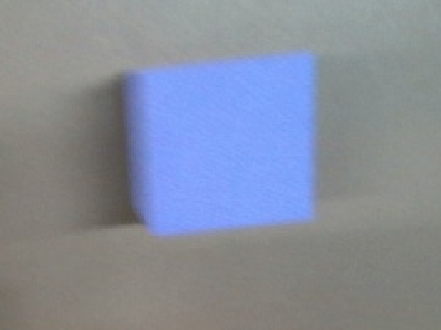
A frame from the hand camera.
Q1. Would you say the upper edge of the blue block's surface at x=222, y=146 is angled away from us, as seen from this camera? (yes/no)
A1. no

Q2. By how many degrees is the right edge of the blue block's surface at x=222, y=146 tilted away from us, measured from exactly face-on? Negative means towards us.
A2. 11

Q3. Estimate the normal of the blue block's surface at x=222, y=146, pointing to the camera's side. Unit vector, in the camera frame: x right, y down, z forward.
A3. [0.19, 0.18, -0.97]

